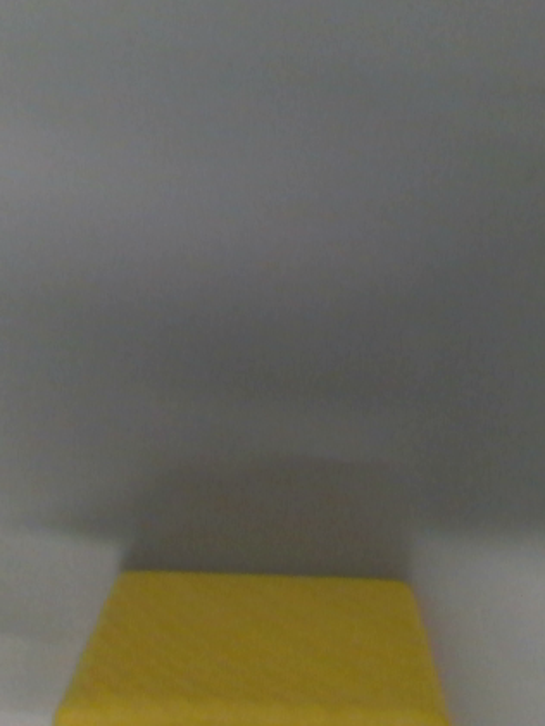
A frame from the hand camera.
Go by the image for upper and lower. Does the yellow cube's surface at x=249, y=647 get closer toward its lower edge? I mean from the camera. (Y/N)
Y

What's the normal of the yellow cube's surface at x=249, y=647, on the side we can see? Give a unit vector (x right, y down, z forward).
[0.06, -0.99, -0.14]

